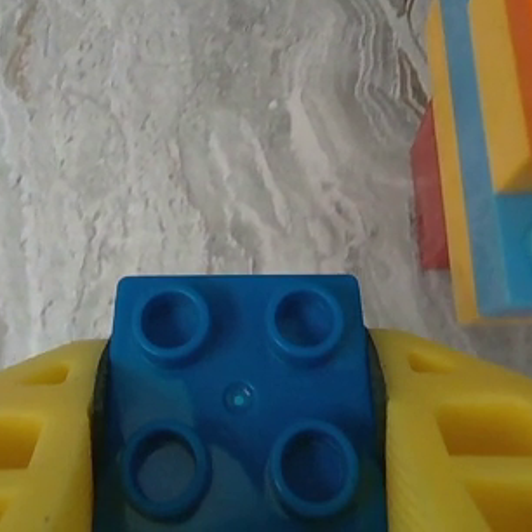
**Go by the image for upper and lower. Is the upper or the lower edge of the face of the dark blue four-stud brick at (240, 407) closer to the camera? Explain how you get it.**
Normal (right, down, forward): (0.02, -0.40, -0.92)
Result: lower

